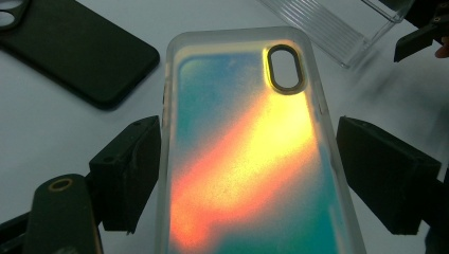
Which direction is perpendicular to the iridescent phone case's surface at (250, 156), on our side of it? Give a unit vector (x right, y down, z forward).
[-0.04, -0.35, -0.94]
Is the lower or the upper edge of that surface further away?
upper
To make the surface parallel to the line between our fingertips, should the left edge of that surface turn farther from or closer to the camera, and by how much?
turn it 2° closer to the camera
